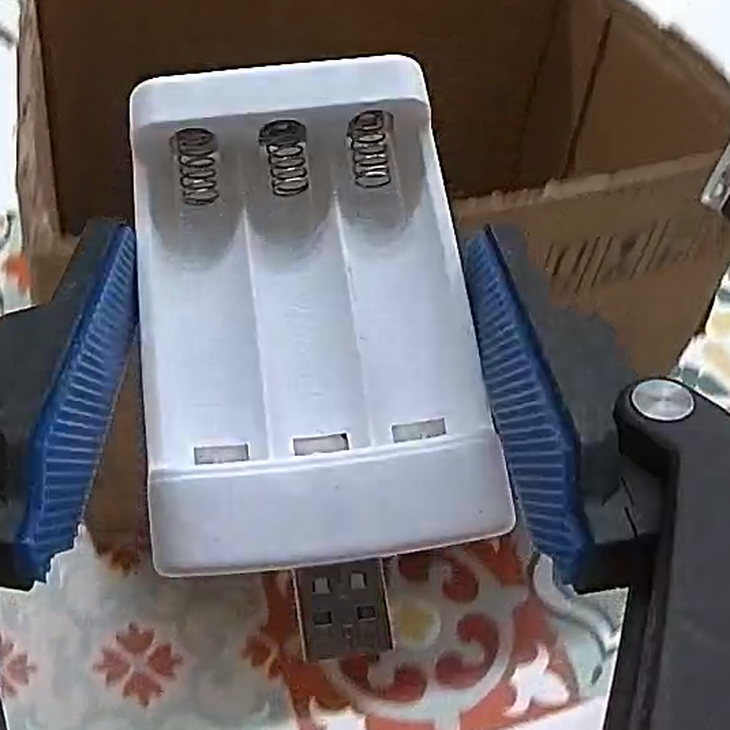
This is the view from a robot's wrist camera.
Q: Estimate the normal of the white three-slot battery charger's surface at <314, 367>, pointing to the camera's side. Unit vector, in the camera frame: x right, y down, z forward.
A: [0.05, -0.26, -0.96]
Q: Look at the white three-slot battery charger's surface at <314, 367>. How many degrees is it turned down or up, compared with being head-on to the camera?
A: Up by 15 degrees
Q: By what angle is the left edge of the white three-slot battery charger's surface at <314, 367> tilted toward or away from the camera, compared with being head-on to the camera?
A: 0 degrees
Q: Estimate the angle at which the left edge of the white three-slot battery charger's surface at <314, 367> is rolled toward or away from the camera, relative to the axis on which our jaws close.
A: Away from the camera by 2 degrees
